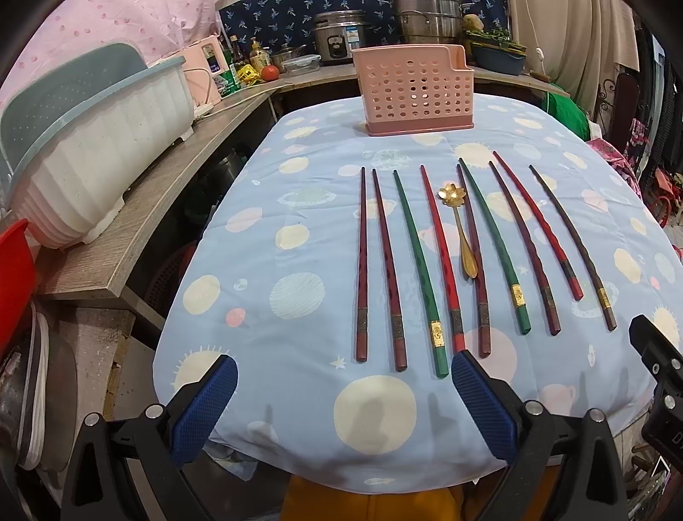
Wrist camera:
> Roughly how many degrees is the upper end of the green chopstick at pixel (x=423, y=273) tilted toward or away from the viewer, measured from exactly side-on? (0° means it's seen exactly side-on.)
Away by 44 degrees.
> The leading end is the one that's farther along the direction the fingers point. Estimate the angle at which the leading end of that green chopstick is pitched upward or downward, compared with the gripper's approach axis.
Up by 37 degrees.
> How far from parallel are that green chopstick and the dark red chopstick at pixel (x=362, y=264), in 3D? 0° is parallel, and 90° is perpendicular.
4 degrees.
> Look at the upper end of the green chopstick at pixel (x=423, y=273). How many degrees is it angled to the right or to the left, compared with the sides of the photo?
Left by 13 degrees.
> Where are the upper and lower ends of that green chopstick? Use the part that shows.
(x=394, y=170) and (x=443, y=377)
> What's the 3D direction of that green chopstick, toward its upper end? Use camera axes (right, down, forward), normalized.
(0.00, -0.75, 0.66)
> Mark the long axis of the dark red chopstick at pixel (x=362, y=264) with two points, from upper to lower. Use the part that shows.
(x=362, y=166) and (x=361, y=361)
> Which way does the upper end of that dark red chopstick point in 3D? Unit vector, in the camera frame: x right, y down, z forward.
(0.06, -0.77, 0.64)
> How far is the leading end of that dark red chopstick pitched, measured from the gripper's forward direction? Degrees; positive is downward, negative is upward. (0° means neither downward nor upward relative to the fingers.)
-39
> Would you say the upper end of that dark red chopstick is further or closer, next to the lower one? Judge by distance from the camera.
Further.
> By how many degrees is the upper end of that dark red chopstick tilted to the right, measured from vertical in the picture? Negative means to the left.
0
